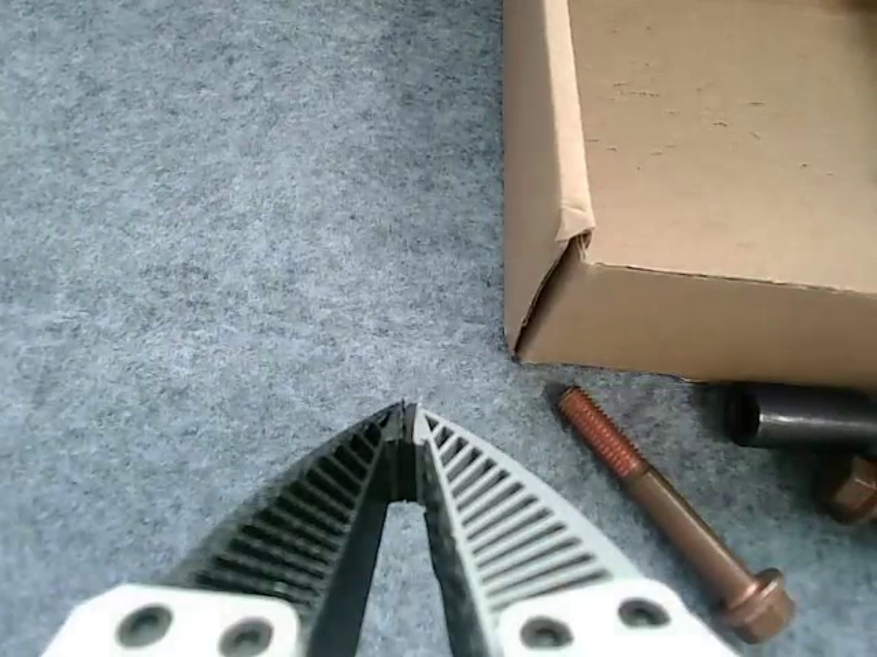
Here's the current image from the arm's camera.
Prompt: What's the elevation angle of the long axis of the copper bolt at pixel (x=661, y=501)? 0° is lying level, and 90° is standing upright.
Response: 5 degrees.

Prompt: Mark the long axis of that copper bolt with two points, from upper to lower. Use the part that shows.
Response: (x=564, y=392) and (x=778, y=632)

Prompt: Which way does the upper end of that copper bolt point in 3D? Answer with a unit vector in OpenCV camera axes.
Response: (-0.59, -0.71, 0.37)

